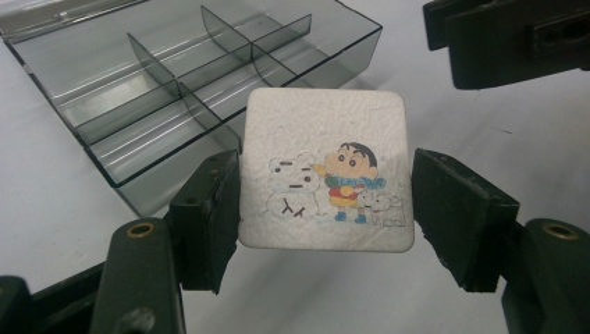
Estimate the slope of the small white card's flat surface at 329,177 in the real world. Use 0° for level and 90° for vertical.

19°

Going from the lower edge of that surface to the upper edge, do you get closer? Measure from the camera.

no

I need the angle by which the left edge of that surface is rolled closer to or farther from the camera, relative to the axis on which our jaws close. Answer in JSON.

{"direction": "none", "degrees": 0}

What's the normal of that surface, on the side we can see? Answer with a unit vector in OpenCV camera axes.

(0.00, -0.27, -0.96)

